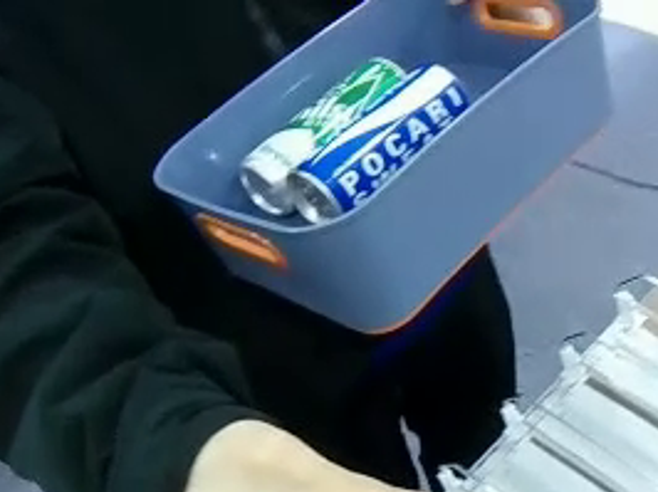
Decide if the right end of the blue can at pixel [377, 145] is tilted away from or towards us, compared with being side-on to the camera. Away from us.
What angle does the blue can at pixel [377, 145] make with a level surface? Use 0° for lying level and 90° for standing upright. 1°.
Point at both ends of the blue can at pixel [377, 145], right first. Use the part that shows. [457, 78] and [301, 214]
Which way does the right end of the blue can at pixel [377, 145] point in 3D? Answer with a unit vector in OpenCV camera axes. x=0.66, y=-0.65, z=0.37
